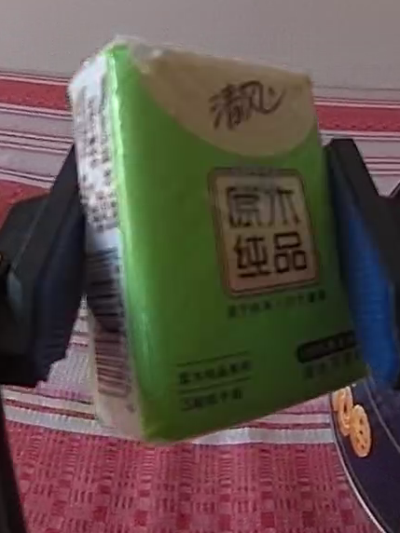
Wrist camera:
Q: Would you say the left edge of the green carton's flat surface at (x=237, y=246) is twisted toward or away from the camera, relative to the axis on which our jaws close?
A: Toward.
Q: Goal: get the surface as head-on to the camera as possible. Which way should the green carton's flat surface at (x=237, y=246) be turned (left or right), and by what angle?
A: Turn it 31 degrees left.
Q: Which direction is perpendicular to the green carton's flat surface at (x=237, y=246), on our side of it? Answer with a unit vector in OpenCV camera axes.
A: (0.46, -0.01, -0.89)
